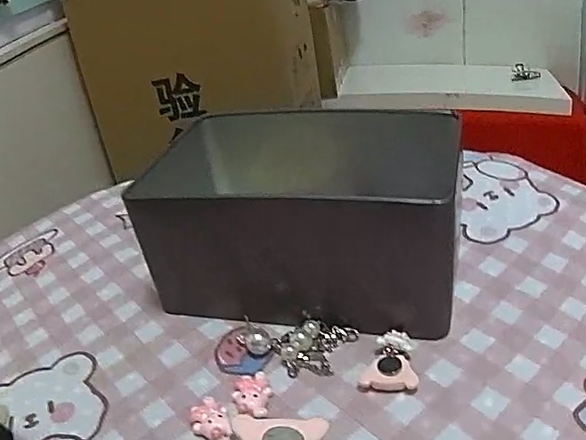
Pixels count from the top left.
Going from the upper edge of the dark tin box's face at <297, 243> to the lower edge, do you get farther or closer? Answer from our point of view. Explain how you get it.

Normal (right, down, forward): (-0.28, 0.54, -0.80)
Result: Farther

